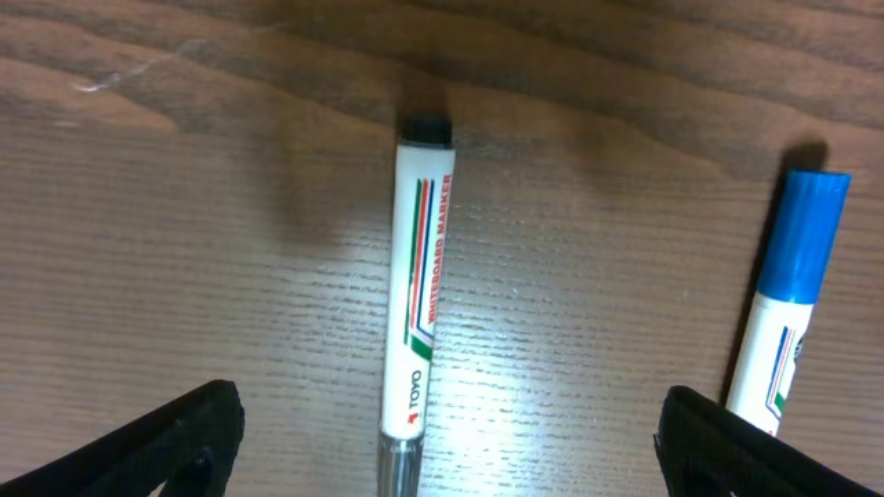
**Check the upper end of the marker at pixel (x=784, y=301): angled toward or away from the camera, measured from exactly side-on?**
Toward.

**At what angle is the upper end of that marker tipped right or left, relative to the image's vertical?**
16° right.

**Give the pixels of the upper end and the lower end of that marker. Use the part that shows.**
(x=821, y=172) and (x=747, y=425)

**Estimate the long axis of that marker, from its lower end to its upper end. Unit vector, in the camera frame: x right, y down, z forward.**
(0.07, -0.96, -0.26)

